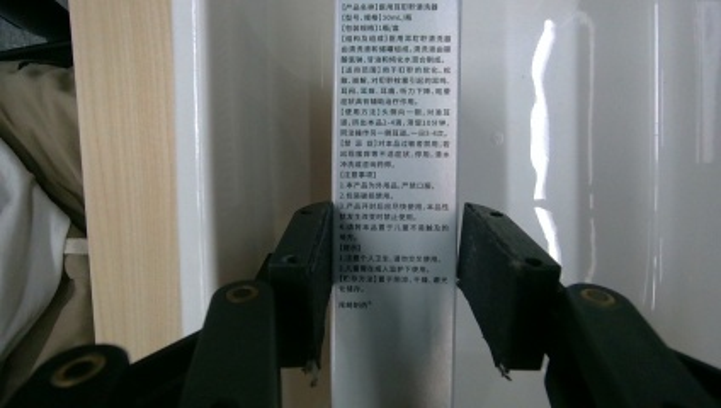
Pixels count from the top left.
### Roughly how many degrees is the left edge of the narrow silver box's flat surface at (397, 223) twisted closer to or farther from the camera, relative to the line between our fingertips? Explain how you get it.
Normal (right, down, forward): [-0.03, -0.02, -1.00]
Line between the fingertips: [1.00, 0.01, 0.01]
Result: Farther by 2°.

